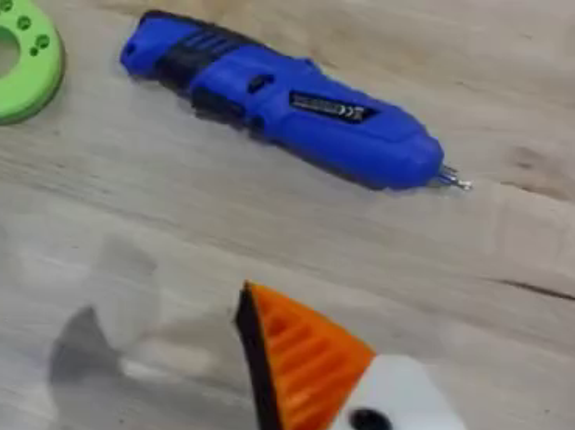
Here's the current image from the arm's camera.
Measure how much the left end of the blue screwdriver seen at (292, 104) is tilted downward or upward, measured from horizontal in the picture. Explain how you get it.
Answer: Ends: left (133, 25); right (467, 192)
Result: 27 degrees up
